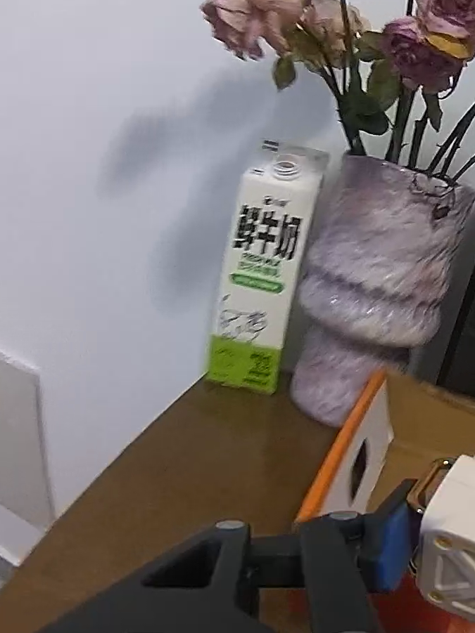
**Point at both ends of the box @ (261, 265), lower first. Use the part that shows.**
(240, 388) and (292, 145)

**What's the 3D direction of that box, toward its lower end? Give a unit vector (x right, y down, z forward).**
x=-0.16, y=0.93, z=0.32

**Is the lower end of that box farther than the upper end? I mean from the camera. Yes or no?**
yes

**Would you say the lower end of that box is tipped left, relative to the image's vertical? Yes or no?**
yes

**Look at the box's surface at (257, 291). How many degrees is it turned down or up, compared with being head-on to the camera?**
down by 15°

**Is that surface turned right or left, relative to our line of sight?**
left

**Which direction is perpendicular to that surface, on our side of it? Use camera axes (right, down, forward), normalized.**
x=-0.21, y=0.30, z=-0.93

